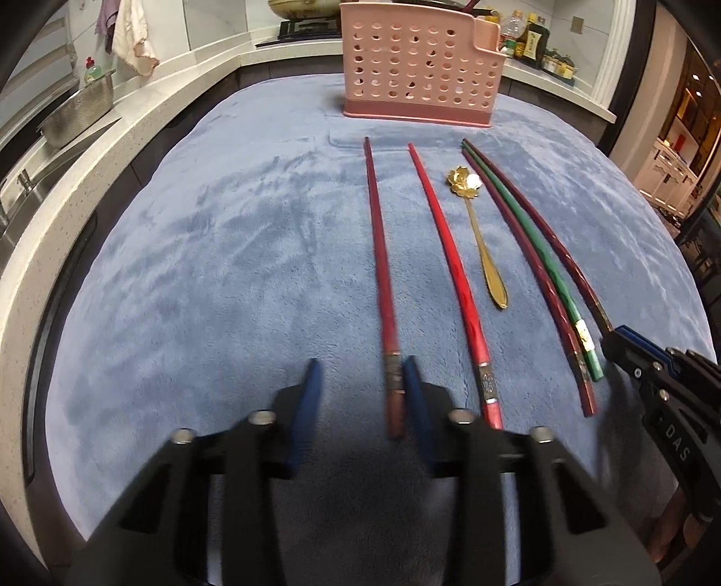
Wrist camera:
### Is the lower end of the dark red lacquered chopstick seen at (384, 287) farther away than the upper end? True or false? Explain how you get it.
Ends: lower (398, 439); upper (365, 137)
Axis, upper to lower (right, down, forward): [0.04, 0.85, -0.52]
Result: False.

